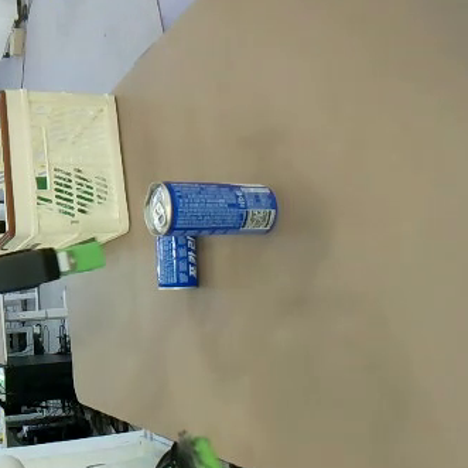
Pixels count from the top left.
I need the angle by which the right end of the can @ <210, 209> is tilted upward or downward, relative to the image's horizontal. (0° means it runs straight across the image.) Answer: 2° down
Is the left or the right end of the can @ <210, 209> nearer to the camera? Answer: left
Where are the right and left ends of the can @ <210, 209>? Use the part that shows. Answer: <276, 212> and <145, 208>
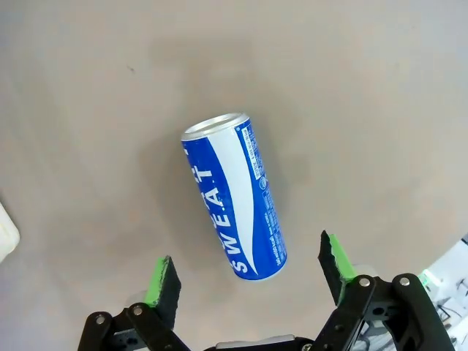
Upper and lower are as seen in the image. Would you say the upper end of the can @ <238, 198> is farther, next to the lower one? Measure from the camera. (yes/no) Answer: no
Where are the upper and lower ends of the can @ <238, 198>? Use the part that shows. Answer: <213, 117> and <262, 279>
